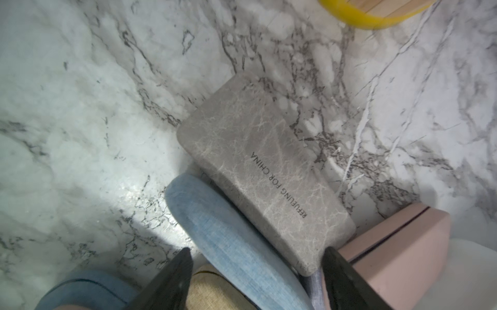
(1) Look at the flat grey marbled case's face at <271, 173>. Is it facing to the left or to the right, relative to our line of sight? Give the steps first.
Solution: Normal (right, down, forward): (0.16, 0.19, -0.97)
Result: to the right
